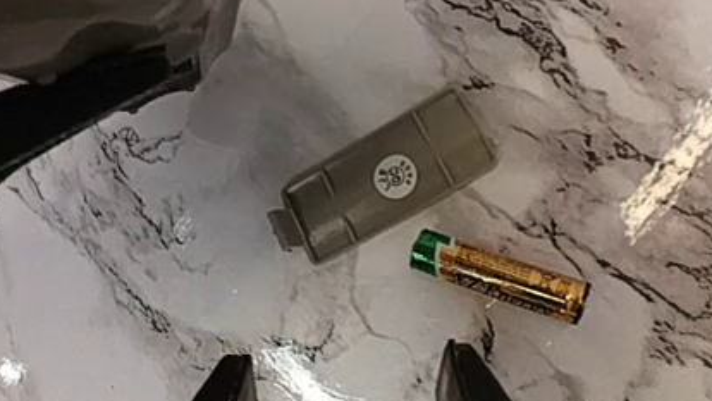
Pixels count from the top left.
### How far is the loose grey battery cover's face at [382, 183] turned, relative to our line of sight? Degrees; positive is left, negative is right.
20

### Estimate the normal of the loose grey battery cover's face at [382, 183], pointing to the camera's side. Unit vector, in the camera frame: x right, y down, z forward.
x=-0.39, y=-0.06, z=-0.92

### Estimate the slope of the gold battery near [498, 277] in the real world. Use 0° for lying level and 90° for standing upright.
1°

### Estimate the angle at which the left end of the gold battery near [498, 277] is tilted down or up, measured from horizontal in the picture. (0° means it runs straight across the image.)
18° up

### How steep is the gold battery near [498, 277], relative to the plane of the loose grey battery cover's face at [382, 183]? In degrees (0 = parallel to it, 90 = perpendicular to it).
2°

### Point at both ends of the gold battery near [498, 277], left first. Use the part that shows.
[411, 247] and [585, 305]

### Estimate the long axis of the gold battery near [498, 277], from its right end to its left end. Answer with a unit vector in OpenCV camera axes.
x=-0.88, y=-0.32, z=0.35

